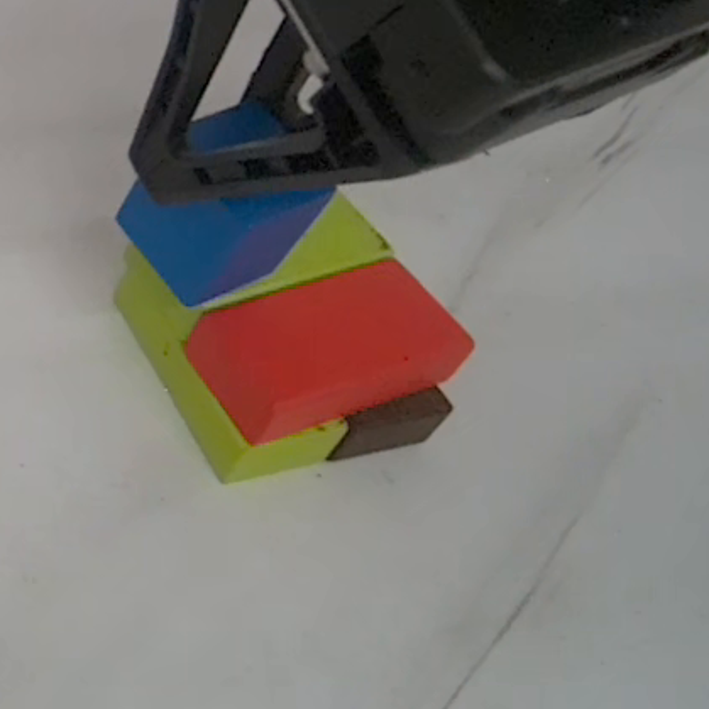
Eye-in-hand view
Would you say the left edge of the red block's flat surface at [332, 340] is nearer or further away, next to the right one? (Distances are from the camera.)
nearer

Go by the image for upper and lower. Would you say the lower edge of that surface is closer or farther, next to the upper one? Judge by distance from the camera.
closer

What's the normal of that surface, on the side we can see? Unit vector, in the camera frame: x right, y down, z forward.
x=0.41, y=-0.60, z=-0.68

